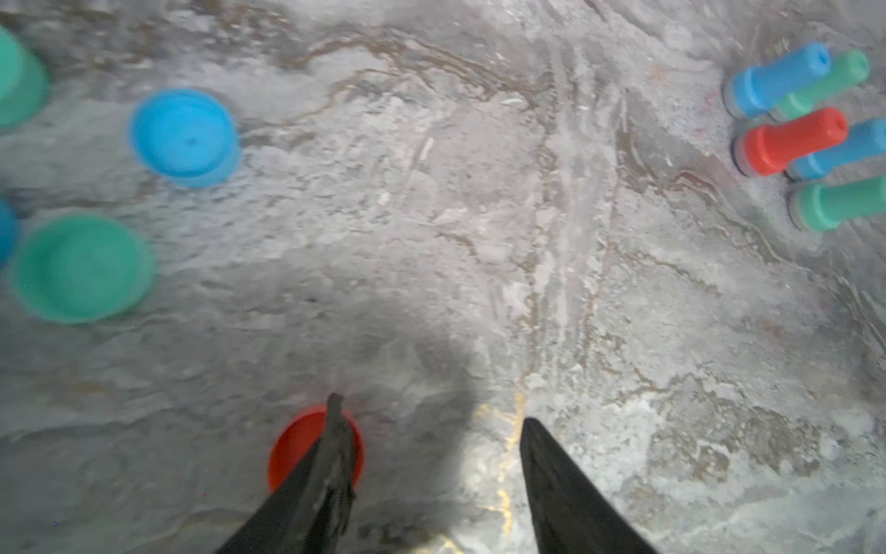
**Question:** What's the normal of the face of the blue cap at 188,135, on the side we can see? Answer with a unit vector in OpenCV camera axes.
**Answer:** [0.38, 0.08, -0.92]

